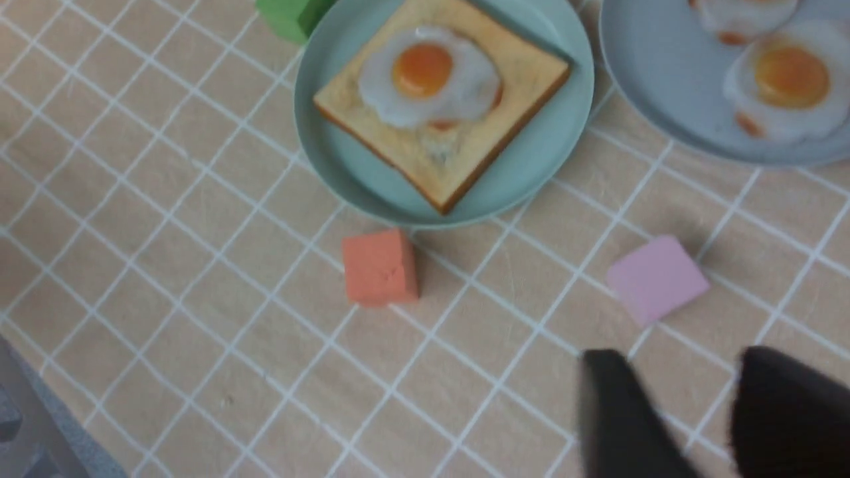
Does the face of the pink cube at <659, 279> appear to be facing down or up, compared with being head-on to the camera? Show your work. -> Normal (right, down, forward): [-0.20, -0.28, -0.94]
Result: Up.
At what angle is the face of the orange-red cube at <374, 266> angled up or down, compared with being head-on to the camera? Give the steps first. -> Normal (right, down, forward): [-0.18, -0.26, -0.95]
Result: 13 degrees up.
